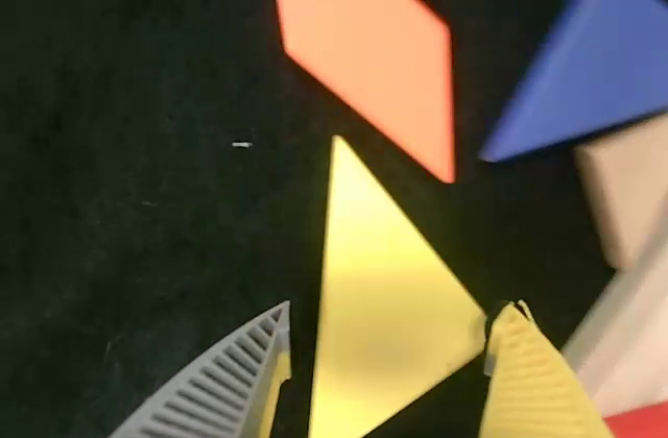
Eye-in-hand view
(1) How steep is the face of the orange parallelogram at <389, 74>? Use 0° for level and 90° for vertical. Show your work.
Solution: Normal (right, down, forward): [0.08, 0.29, -0.95]
Up: [0.07, 0.26, -0.96]
Result: 2°.
